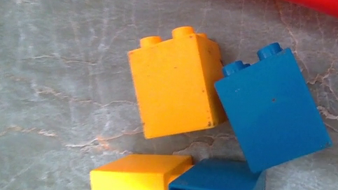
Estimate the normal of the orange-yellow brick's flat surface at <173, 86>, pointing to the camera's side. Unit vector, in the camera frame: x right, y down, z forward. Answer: x=-0.47, y=0.03, z=-0.88
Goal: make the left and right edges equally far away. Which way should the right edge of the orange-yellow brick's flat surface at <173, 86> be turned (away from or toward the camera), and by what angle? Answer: turn it away from the camera by 27°
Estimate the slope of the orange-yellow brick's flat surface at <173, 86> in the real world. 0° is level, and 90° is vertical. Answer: 1°
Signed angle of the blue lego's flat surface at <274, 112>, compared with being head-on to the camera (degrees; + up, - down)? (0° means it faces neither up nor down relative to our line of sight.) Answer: -5
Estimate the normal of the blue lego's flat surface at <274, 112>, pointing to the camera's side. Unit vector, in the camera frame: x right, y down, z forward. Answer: x=-0.48, y=0.02, z=-0.87
